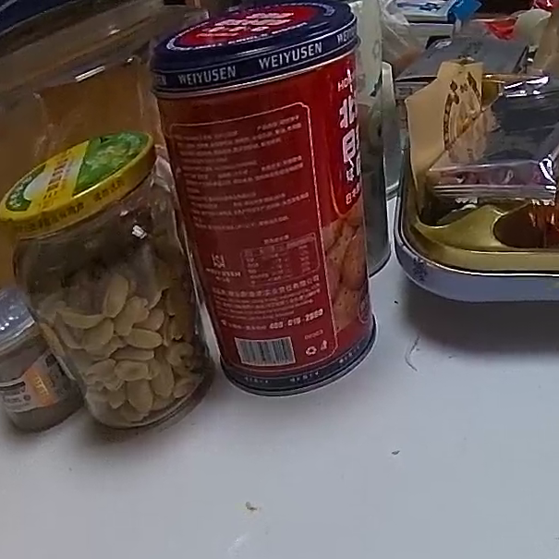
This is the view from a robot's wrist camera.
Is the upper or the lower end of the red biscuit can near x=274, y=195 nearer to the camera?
the upper end
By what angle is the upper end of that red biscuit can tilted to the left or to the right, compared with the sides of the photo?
8 degrees to the left
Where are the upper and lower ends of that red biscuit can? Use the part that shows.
x=255, y=6 and x=308, y=388
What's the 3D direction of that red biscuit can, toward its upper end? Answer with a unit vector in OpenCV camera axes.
[-0.18, -0.82, -0.54]
